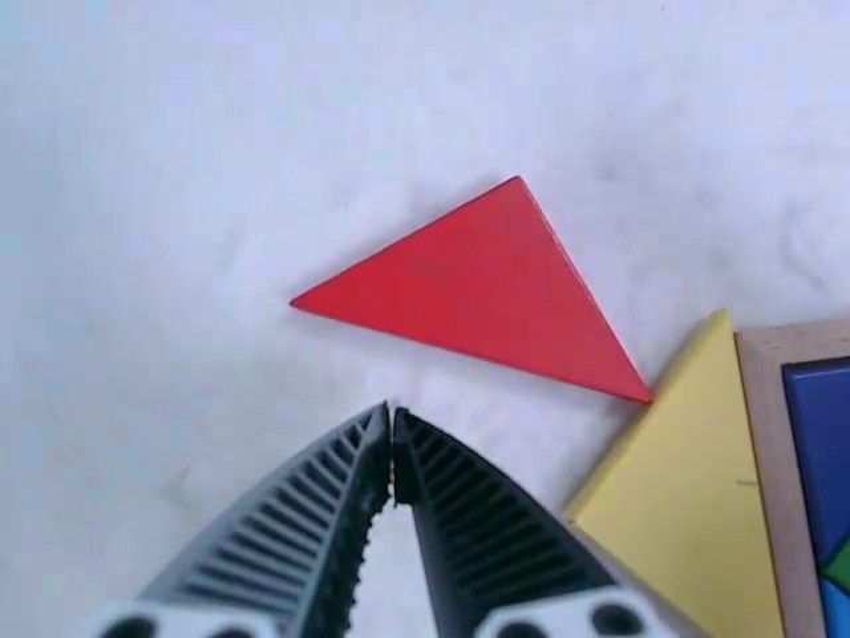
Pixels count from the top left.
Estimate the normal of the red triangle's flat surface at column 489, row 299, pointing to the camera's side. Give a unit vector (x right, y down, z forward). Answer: [0.01, -0.12, -0.99]
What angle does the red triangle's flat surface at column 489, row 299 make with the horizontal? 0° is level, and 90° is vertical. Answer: 1 degree
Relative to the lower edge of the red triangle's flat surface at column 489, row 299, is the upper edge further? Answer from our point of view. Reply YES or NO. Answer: YES
